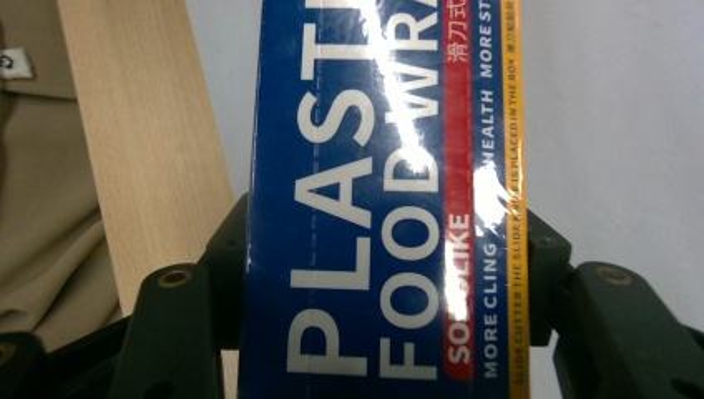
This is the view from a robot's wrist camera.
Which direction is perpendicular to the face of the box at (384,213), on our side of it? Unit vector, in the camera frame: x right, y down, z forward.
[-0.04, -0.12, -0.99]
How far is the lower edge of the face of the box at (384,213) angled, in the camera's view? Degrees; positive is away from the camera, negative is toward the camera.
-5
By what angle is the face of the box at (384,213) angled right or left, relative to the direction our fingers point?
left by 3 degrees
